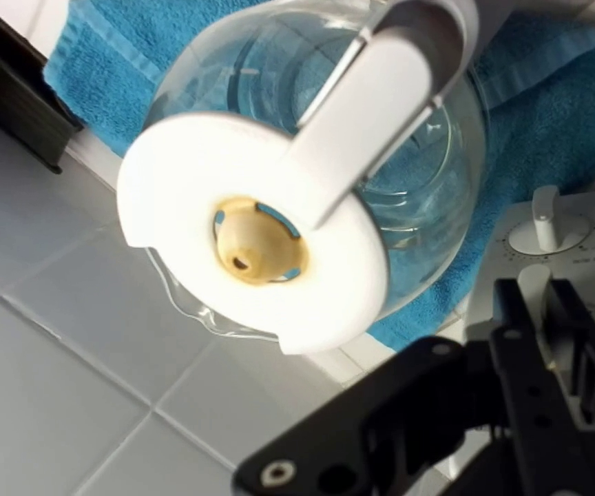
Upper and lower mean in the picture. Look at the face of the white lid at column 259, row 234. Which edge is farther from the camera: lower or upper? the lower edge
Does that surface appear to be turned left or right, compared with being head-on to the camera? left
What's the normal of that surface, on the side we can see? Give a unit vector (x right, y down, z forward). [-0.42, 0.56, -0.72]
